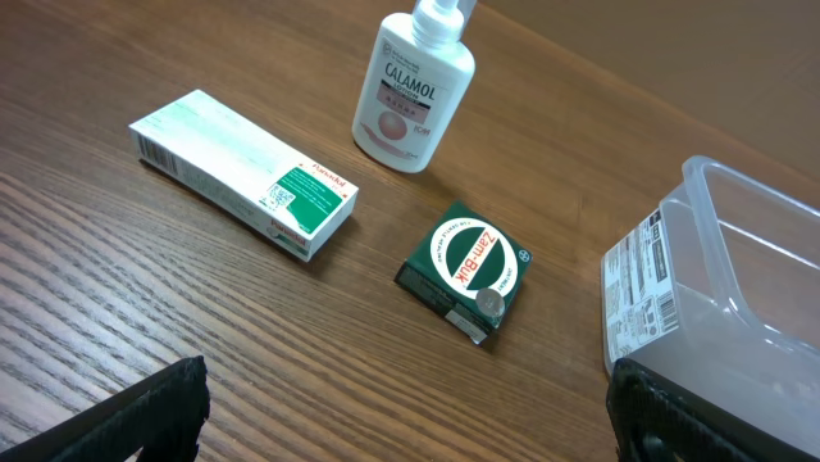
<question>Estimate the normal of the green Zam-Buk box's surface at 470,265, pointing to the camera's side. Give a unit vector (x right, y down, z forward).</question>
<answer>[0.27, -0.53, -0.80]</answer>
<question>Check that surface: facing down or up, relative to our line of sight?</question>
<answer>Up</answer>
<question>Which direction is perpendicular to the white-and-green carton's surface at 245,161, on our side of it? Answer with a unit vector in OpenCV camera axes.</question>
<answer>[0.28, -0.58, -0.76]</answer>
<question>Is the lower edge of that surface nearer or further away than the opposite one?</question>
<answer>Nearer</answer>
